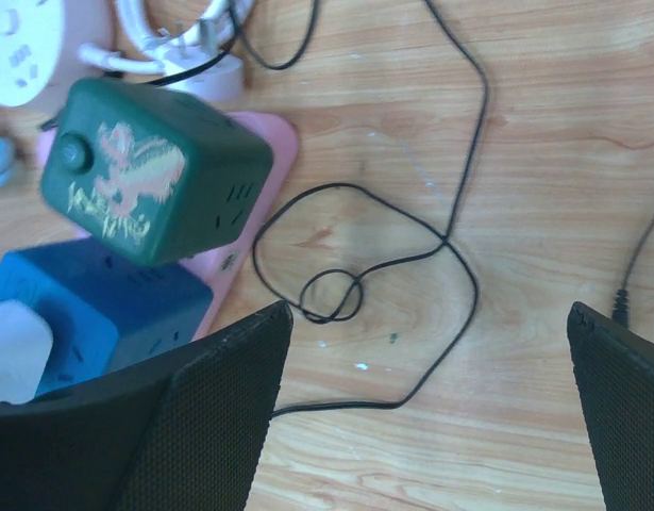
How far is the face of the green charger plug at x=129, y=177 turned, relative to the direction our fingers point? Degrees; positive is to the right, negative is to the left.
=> -12
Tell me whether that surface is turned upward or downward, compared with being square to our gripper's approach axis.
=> Up
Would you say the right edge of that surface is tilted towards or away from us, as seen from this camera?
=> Towards
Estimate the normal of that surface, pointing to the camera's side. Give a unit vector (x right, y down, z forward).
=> x=-0.41, y=0.19, z=-0.89
